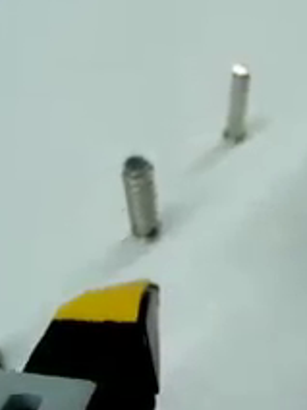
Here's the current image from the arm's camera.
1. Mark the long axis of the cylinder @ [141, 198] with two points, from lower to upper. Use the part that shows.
[147, 239] and [137, 157]
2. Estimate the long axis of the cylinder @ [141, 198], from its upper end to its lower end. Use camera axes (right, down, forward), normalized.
[0.05, 0.60, 0.80]
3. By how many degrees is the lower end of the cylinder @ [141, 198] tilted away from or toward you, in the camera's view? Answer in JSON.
{"direction": "away", "degrees": 53}
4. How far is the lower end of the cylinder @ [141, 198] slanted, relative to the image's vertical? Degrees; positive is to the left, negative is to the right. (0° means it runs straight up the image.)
-7
